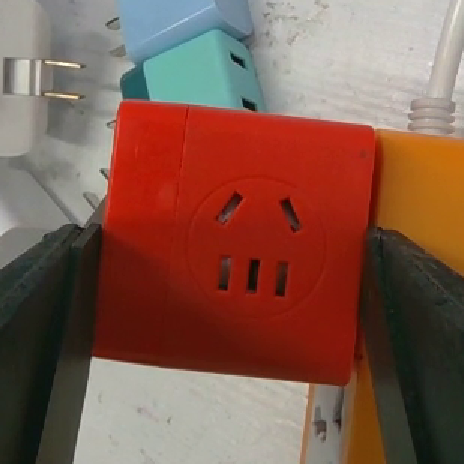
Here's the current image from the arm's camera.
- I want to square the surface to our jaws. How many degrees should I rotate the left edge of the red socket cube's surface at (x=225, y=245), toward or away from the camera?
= turn it 1° away from the camera
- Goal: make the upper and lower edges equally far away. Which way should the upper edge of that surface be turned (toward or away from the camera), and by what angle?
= turn it 5° away from the camera
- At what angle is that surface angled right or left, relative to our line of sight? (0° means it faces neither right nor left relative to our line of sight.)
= 0°
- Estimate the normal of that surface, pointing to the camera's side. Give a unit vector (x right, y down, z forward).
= x=0.01, y=0.06, z=-1.00
